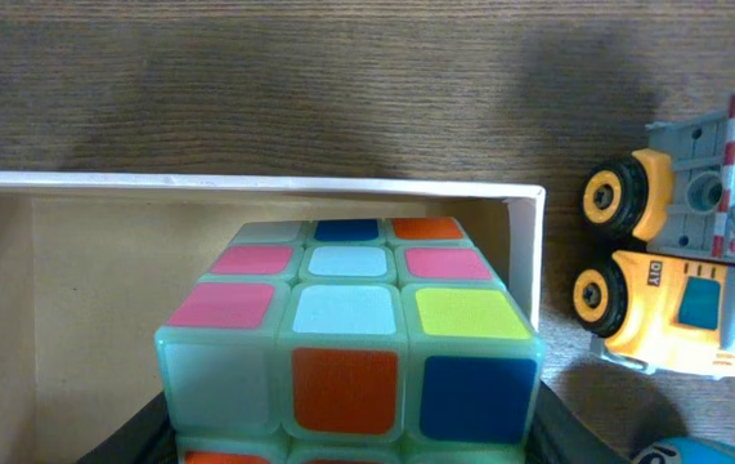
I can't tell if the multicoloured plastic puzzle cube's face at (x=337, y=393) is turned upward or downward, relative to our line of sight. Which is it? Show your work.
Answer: Normal (right, down, forward): x=0.04, y=0.33, z=-0.94
Result: Down.
